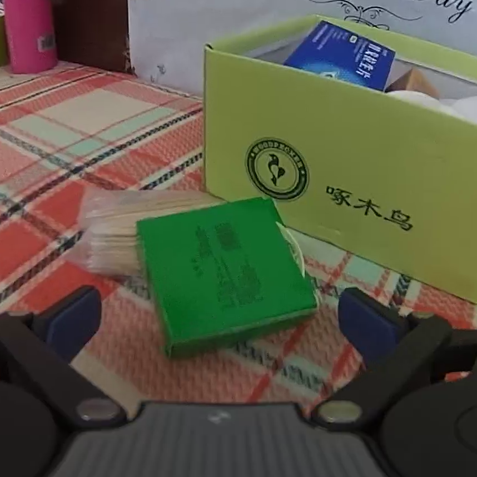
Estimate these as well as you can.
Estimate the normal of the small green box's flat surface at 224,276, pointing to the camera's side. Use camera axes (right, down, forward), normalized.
x=0.15, y=-0.56, z=-0.81
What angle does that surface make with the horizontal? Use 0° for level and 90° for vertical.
15°
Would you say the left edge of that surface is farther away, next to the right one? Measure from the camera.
no
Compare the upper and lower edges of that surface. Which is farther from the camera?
the upper edge
